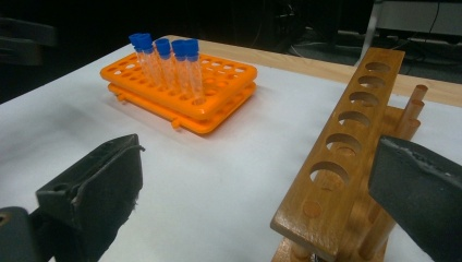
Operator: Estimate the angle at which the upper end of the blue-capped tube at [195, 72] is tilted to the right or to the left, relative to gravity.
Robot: Right by 5 degrees.
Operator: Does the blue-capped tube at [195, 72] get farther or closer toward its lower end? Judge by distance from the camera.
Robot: Farther.
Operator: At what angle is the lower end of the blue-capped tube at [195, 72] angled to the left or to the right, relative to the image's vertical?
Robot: Right by 8 degrees.
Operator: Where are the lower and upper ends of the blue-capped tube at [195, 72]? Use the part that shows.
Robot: [199, 104] and [190, 39]
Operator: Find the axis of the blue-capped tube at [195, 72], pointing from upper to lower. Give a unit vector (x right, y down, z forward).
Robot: x=0.02, y=0.73, z=0.69
